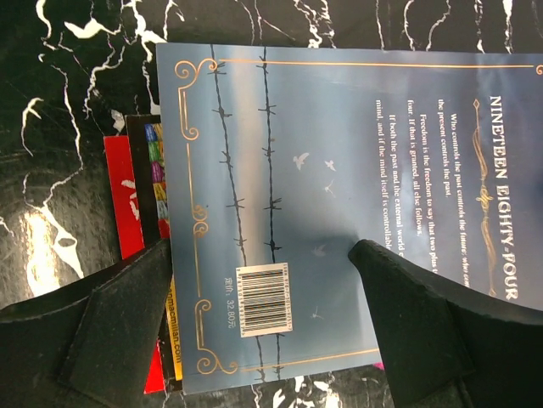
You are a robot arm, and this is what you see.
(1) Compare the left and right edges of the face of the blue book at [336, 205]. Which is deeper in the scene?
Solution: The right edge.
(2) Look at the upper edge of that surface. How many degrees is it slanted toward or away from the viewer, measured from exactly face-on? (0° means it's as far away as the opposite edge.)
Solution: 0°.
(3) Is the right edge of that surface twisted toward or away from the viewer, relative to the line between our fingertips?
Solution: Away from the viewer.
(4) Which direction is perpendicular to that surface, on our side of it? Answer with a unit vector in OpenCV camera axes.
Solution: x=0.19, y=0.00, z=-0.98
